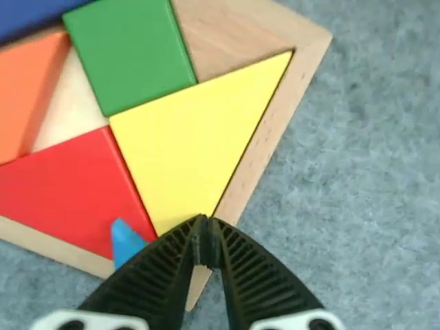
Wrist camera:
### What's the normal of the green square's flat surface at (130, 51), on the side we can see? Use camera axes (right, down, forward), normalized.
x=-0.01, y=0.23, z=-0.97

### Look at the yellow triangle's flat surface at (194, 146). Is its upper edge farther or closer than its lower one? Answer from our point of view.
closer

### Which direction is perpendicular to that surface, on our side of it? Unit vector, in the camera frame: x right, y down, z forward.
x=0.00, y=0.24, z=-0.97

